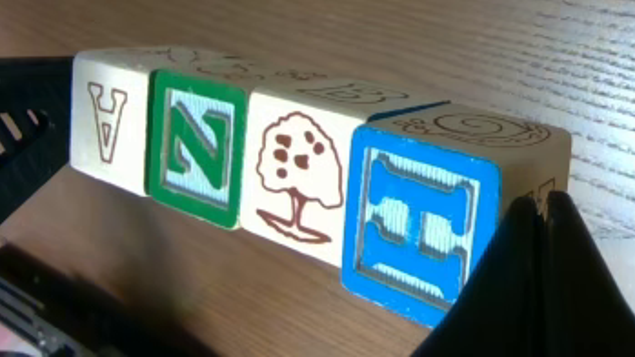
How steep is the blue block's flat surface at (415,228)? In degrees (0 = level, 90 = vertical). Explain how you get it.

Normal (right, down, forward): (-0.71, 0.23, -0.67)
Up: (-0.69, 0.45, -0.58)
Result: 14°

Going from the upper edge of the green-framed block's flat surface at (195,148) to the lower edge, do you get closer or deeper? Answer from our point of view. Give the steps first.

Normal (right, down, forward): (-0.71, 0.23, -0.67)
Result: deeper

